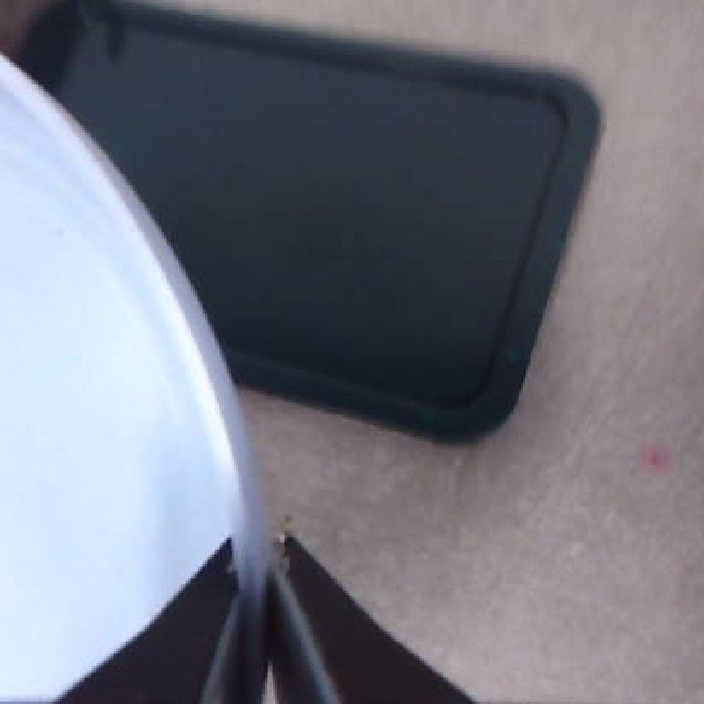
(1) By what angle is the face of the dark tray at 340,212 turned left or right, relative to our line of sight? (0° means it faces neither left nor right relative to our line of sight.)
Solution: Left by 6°.
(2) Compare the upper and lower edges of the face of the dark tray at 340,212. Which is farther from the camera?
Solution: Upper.
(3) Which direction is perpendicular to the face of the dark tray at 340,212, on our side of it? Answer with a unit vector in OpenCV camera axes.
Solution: [-0.08, -0.30, -0.95]
